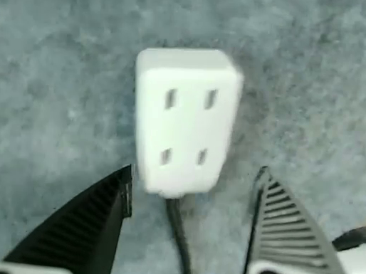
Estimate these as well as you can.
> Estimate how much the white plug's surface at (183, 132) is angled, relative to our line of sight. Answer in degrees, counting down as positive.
33
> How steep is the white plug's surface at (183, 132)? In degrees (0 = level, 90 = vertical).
2 degrees.
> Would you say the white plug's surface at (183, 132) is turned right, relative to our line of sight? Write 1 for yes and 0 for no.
1
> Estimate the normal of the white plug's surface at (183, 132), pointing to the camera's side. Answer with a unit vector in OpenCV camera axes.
(0.16, 0.55, -0.82)
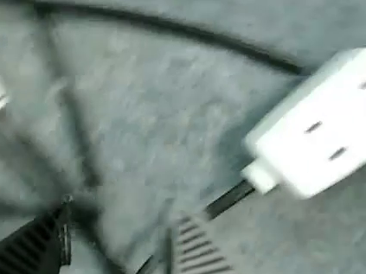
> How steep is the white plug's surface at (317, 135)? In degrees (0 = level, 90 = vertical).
5 degrees.
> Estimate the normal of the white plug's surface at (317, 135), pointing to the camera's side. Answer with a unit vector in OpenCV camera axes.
(0.02, 0.20, -0.98)
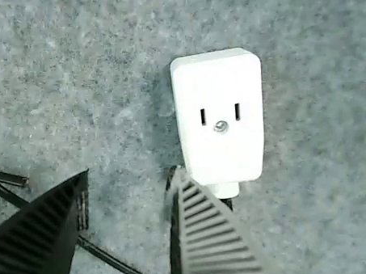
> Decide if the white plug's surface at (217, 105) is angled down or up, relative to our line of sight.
Down.
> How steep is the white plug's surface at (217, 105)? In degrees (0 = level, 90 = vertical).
1 degree.
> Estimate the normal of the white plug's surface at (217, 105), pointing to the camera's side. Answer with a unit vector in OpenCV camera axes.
(0.06, 0.36, -0.93)
